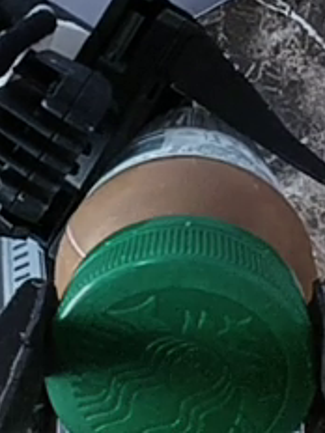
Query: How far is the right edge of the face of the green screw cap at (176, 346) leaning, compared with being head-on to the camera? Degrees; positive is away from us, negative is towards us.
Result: -4
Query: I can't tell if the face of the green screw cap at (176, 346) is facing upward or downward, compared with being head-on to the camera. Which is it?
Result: downward
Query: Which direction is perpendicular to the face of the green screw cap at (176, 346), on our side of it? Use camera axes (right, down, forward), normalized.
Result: (-0.09, 0.27, -0.96)
